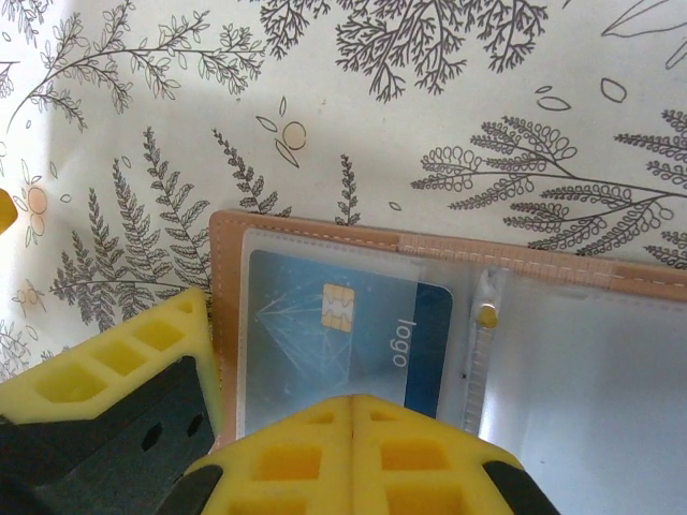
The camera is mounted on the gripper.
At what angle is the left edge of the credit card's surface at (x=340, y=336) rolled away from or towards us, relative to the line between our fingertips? Away from us by 27 degrees.
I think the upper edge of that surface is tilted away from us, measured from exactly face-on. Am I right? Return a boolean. False
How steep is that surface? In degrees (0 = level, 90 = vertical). 0 degrees.
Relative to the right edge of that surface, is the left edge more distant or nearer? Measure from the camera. More distant.
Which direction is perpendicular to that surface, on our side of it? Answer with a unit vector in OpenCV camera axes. (-0.45, 0.15, -0.88)
